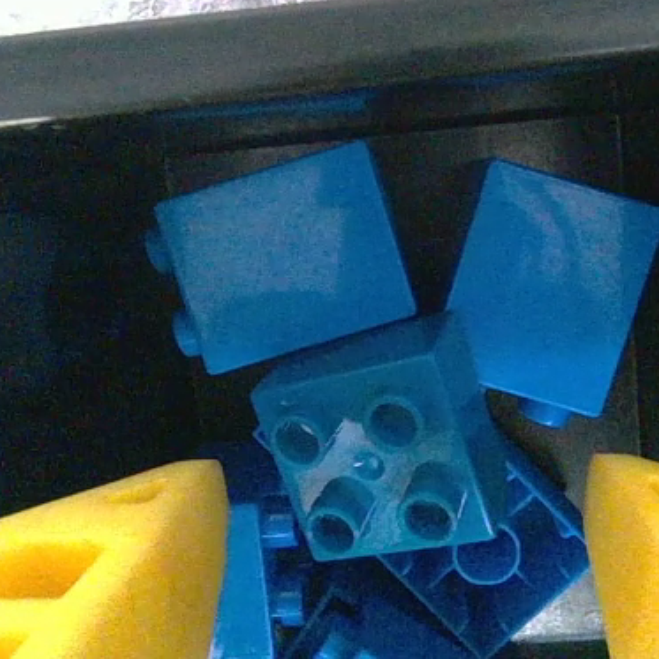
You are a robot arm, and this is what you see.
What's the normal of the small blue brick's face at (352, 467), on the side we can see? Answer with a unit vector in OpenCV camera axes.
[-0.21, 0.32, -0.92]

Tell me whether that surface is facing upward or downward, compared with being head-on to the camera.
Downward

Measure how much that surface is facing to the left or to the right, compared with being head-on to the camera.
To the left by 12°

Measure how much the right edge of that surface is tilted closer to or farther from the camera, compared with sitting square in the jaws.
Closer to the camera by 6°

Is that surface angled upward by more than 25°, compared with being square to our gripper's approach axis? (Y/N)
N

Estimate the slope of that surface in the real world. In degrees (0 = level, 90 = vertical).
8°

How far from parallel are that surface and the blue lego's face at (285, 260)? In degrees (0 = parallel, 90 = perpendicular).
7°

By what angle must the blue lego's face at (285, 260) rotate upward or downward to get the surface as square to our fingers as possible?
Turn it downward by 19°

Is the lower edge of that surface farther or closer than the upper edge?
Farther

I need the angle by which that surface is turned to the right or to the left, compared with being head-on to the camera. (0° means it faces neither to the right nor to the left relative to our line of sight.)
To the left by 11°

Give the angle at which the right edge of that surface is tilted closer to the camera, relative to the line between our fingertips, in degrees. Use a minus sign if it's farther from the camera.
2

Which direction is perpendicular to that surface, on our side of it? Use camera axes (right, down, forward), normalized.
[-0.13, 0.24, -0.96]

